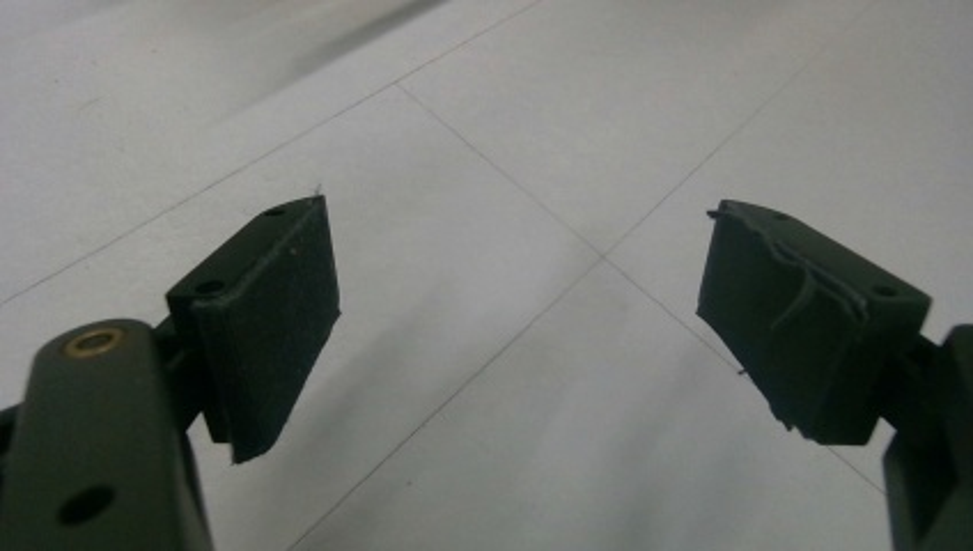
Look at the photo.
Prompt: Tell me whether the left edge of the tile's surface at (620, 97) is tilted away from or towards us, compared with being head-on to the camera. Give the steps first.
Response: Normal (right, down, forward): x=0.07, y=-0.47, z=-0.88
Result: towards us

